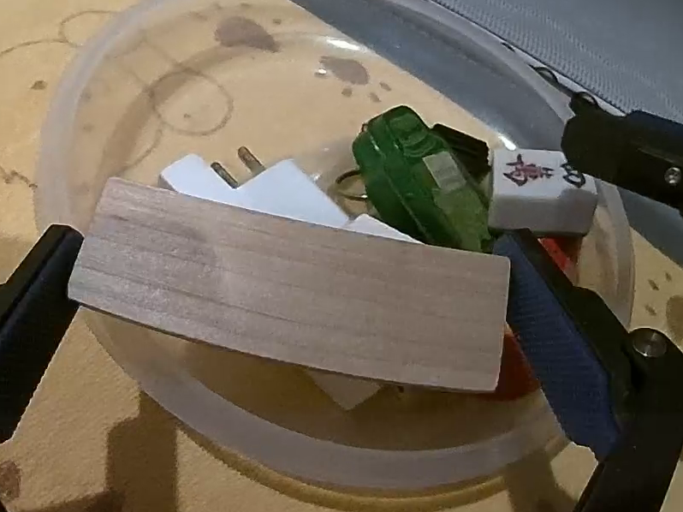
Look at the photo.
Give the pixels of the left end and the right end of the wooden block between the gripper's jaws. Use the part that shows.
x=83, y=234 and x=507, y=330

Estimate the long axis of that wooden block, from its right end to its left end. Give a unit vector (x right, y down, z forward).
(-0.98, -0.21, -0.04)

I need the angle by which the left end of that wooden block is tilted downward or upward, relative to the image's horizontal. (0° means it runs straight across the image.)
13° upward

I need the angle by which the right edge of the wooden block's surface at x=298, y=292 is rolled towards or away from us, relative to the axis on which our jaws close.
1° away from us

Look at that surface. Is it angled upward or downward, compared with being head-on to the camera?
upward

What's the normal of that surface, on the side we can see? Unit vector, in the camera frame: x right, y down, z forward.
(0.12, -0.34, -0.93)

